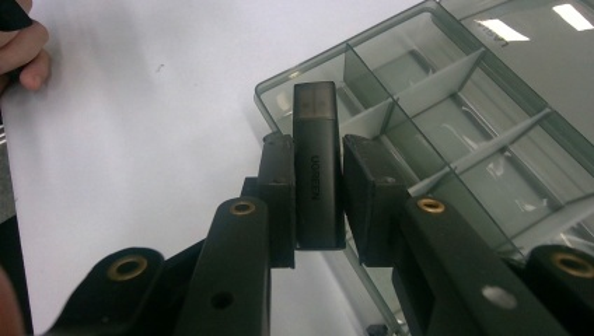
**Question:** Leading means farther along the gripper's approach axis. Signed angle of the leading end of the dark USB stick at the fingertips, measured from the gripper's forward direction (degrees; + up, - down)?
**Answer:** 53

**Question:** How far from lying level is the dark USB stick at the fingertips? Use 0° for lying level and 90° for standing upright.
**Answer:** 2 deg

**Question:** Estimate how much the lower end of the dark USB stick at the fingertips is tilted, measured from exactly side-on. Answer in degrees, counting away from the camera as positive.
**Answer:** -21

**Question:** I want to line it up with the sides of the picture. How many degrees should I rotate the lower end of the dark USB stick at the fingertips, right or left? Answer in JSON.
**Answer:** {"turn": "left", "degrees": 2}

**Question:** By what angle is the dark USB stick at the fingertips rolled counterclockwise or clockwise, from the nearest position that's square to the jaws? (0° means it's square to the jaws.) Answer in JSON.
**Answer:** {"direction": "counterclockwise", "degrees": 1}

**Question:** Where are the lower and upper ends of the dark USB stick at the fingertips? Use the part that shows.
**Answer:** (320, 249) and (314, 82)

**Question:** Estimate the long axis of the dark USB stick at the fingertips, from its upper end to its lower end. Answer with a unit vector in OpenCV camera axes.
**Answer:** x=0.02, y=0.94, z=-0.33

